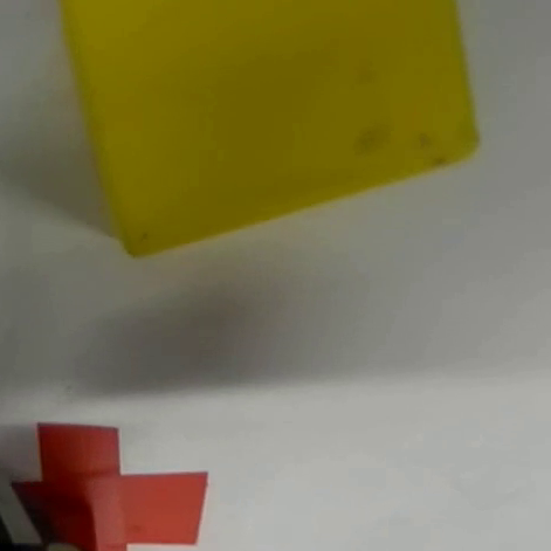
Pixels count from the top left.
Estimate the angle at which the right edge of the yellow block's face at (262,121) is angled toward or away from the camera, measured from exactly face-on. 10° away from the camera
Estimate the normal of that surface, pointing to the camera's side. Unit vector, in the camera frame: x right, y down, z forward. (0.19, 0.13, -0.97)
